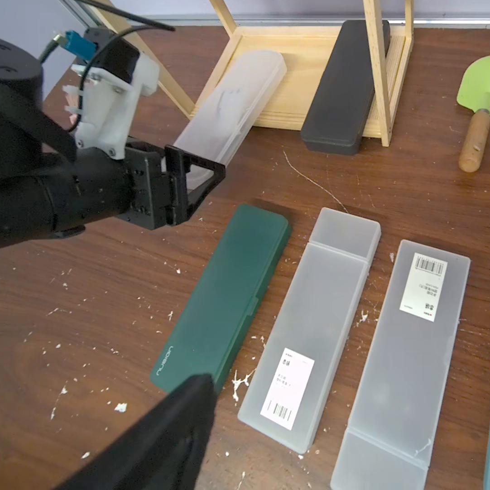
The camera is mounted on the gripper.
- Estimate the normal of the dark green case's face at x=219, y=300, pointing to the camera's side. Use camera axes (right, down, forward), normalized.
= [-0.43, -0.37, -0.82]
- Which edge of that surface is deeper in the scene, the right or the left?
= left
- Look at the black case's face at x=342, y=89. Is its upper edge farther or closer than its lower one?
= farther
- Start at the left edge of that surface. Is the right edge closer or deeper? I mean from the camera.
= closer
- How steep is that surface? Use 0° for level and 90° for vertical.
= 1 degree
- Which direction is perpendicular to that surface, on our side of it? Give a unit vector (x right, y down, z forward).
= [-0.47, -0.38, -0.80]
